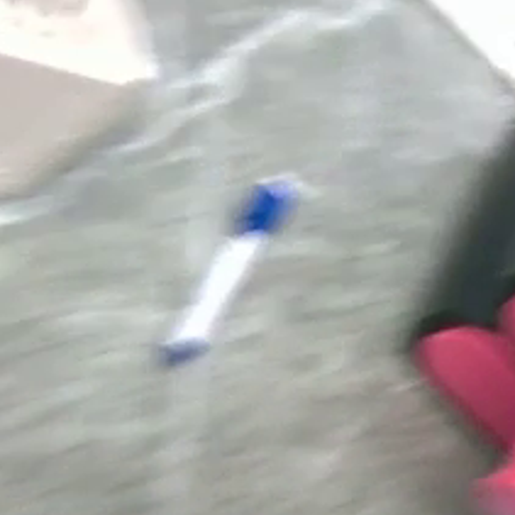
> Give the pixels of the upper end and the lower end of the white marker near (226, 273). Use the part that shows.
(282, 181) and (171, 367)
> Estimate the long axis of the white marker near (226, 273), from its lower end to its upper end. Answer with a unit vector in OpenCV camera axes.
[0.40, -0.69, 0.60]
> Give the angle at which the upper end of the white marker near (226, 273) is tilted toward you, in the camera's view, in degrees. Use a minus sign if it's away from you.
-36
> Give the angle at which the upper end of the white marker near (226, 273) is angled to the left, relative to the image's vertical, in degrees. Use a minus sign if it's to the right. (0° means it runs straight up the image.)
-31
